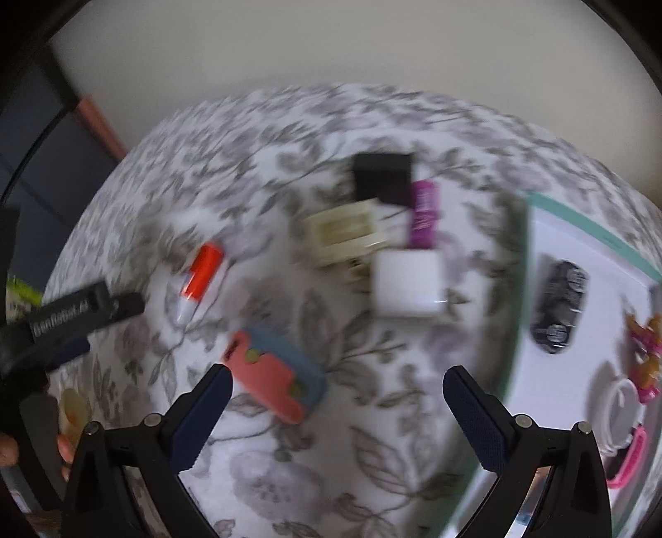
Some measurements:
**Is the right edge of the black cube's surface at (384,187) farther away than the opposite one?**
no

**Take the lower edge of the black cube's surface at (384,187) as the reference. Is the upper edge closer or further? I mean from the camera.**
closer

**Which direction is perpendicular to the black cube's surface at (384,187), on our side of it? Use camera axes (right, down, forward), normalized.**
x=-0.33, y=0.84, z=-0.43

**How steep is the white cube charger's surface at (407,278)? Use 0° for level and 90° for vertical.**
2°

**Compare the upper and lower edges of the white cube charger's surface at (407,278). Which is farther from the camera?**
upper

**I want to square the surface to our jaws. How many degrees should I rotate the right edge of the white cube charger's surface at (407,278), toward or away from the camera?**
turn it 12° away from the camera

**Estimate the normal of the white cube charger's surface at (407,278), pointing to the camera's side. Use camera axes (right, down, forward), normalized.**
x=-0.22, y=-0.43, z=-0.88

